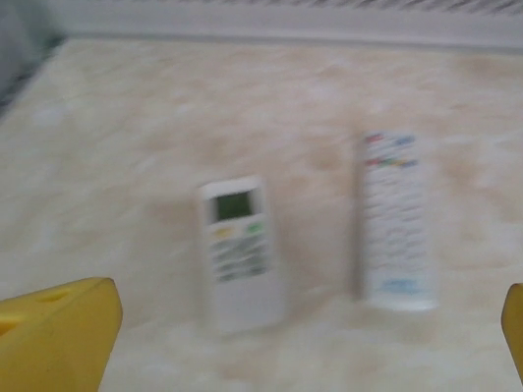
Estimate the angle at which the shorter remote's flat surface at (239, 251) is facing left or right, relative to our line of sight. 6° left
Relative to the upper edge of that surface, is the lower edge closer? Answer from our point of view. yes
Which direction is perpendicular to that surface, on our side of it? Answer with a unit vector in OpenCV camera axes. (-0.04, -0.58, -0.81)
